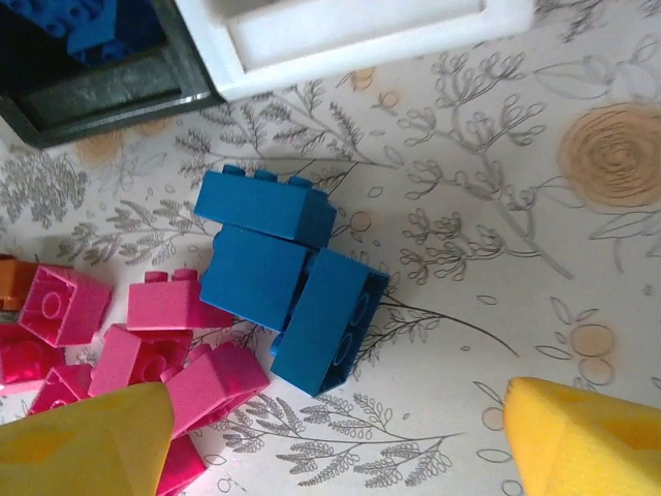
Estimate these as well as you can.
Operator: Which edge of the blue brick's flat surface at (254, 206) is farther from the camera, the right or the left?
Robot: The left edge.
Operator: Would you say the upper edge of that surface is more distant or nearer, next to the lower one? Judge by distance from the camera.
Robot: More distant.
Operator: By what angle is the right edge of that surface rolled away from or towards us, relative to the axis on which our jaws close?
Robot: 21° towards us.
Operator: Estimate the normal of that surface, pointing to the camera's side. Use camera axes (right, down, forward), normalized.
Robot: [-0.36, -0.14, -0.92]
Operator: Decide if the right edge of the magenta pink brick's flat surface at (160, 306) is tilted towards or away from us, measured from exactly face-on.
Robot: Towards us.
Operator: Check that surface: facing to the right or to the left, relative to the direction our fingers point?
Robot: To the left.
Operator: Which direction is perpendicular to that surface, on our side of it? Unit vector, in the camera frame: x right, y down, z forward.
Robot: [-0.35, -0.15, -0.92]
